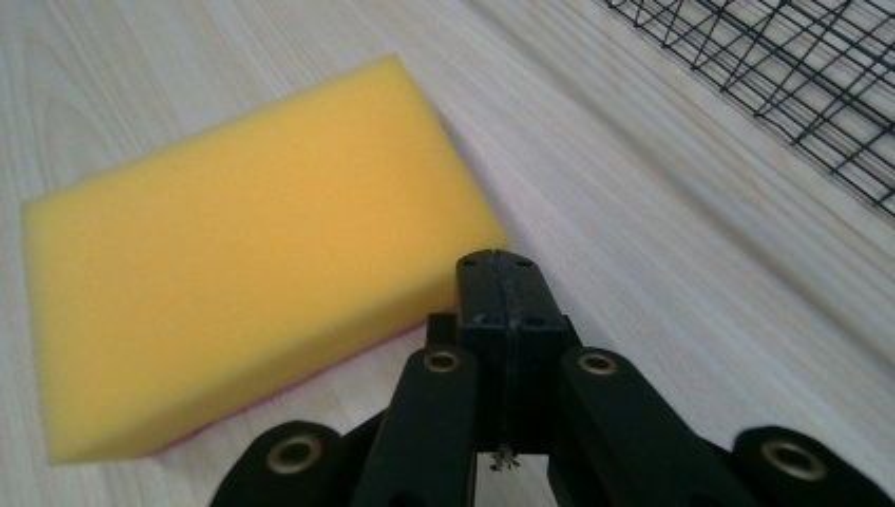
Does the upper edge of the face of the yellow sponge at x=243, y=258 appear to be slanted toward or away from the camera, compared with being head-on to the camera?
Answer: away
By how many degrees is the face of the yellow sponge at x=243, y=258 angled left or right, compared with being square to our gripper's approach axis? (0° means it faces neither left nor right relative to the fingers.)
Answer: 6 deg left
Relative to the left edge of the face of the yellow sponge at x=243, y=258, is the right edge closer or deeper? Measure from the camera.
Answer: closer
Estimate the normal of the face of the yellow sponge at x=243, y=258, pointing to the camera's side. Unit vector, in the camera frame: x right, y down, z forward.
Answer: (-0.07, -0.39, -0.92)
